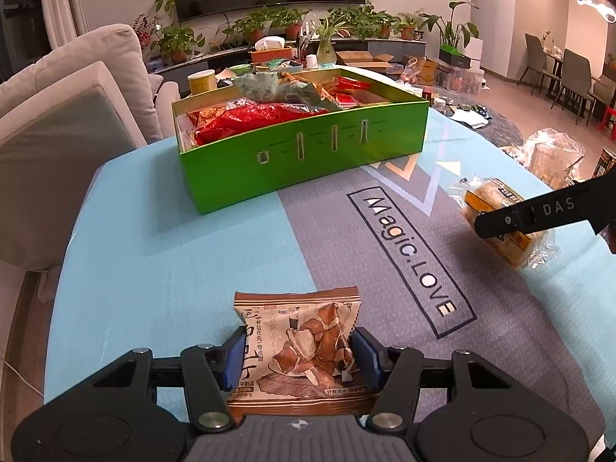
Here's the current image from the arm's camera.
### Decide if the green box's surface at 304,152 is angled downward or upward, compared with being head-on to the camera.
Down.

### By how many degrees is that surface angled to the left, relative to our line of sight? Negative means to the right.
-27

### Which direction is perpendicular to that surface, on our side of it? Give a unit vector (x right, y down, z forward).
(0.42, 0.60, -0.68)

